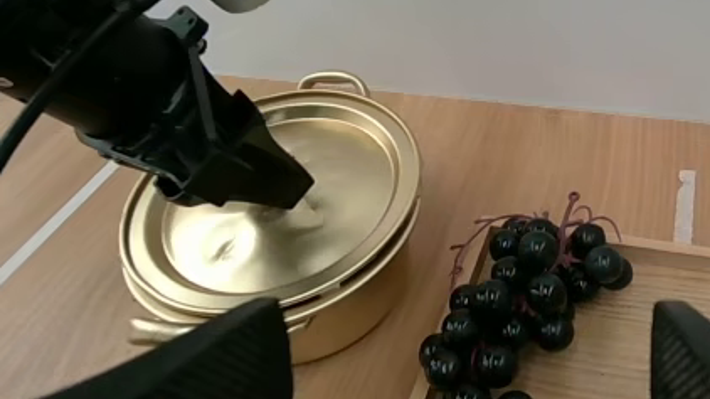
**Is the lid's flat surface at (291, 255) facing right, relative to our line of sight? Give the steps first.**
Normal (right, down, forward): [-0.25, -0.67, -0.69]
Result: no

